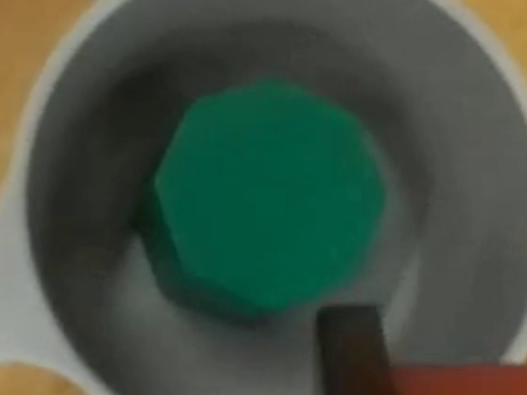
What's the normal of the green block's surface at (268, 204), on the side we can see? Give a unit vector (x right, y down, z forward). x=0.16, y=-0.12, z=-0.98
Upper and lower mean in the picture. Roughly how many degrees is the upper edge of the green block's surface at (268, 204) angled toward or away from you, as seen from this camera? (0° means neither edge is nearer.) 7 deg away
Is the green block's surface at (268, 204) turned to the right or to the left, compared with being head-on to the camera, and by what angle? 9 deg right
